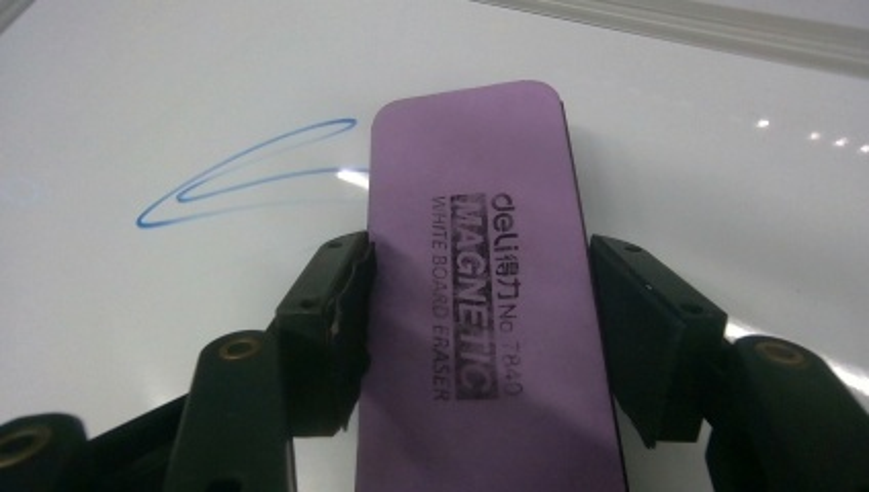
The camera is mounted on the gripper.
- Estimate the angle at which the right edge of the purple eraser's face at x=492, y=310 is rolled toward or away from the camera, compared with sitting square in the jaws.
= toward the camera by 10°
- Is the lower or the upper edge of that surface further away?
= the upper edge
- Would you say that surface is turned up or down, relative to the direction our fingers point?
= up
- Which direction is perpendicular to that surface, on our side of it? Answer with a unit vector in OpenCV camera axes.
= [-0.17, -0.34, -0.93]
